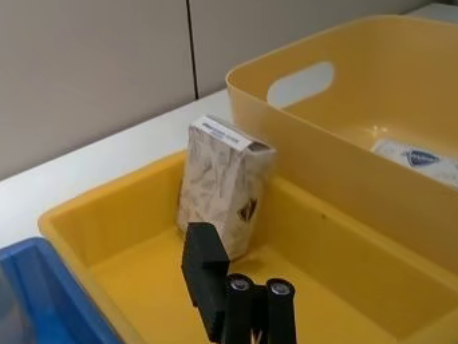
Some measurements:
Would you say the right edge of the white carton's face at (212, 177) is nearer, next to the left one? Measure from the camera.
yes
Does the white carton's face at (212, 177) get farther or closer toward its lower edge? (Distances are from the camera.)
farther
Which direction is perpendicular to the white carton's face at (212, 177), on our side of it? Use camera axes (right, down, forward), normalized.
x=-0.76, y=0.17, z=-0.62
